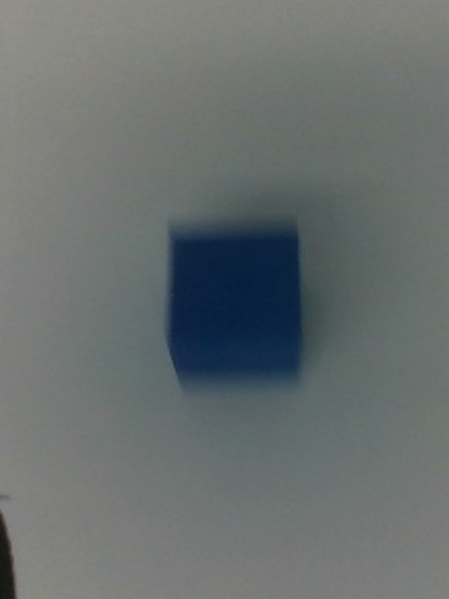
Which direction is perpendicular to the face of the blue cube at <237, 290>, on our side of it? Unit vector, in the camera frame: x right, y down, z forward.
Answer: (-0.07, -0.37, -0.93)
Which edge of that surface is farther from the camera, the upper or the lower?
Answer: The upper edge.
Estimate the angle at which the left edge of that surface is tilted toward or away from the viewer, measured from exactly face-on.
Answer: 4 deg away from the viewer.
